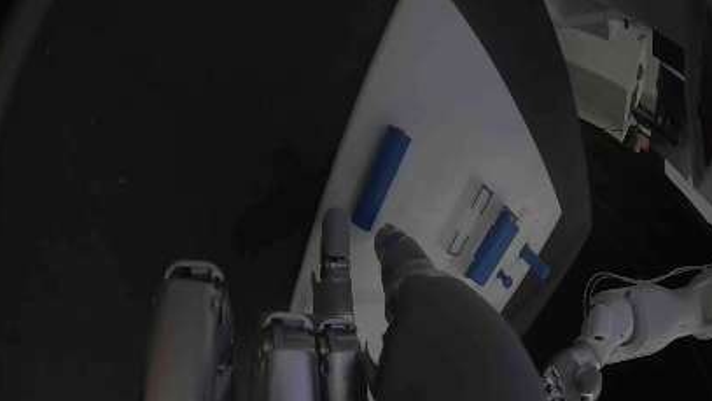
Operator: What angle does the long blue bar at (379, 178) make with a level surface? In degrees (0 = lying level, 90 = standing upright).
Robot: 1°.
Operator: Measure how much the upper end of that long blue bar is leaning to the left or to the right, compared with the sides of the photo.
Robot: Right by 24°.
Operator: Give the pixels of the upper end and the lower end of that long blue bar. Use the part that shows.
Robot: (401, 129) and (358, 227)
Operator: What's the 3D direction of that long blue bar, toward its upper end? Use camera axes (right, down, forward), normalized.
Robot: (0.44, -0.87, -0.22)
